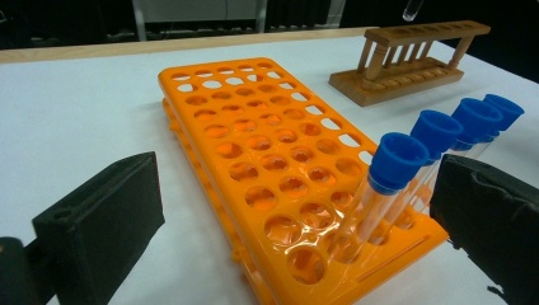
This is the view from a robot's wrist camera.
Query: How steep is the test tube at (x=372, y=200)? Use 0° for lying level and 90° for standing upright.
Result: 84°.
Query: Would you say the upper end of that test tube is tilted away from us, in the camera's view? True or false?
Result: False.
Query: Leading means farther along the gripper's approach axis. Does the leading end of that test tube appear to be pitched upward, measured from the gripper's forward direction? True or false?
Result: False.
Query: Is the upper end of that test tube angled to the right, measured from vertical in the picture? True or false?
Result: True.
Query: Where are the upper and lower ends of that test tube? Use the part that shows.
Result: (x=410, y=137) and (x=335, y=261)
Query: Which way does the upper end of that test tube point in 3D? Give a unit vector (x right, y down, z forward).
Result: [0.07, -0.69, -0.72]
